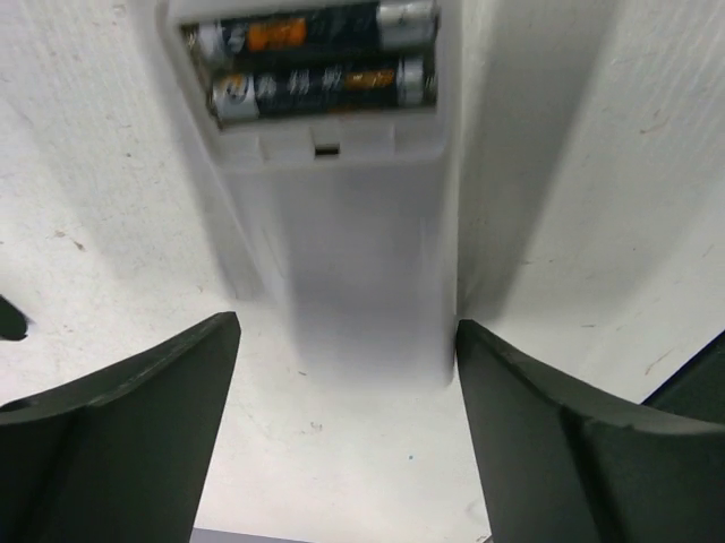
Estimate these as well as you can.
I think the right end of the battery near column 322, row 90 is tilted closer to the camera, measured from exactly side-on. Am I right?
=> yes
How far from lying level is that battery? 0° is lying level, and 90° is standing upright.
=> 0°
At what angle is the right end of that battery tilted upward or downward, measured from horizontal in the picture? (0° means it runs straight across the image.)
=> 6° upward
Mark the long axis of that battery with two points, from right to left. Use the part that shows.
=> column 434, row 78 and column 209, row 103
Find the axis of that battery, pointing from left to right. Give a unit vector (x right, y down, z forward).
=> (0.98, -0.03, -0.18)
